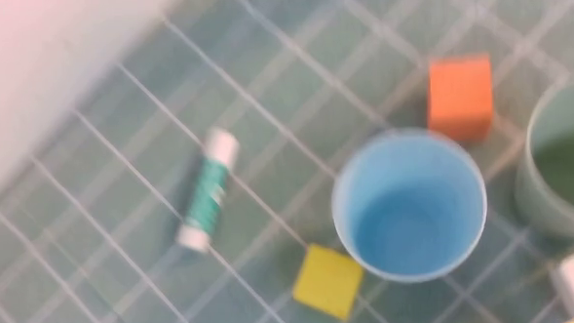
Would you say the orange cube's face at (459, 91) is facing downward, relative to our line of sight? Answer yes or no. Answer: no
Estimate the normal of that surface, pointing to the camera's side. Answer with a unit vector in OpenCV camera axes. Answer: [-0.13, -0.38, -0.92]
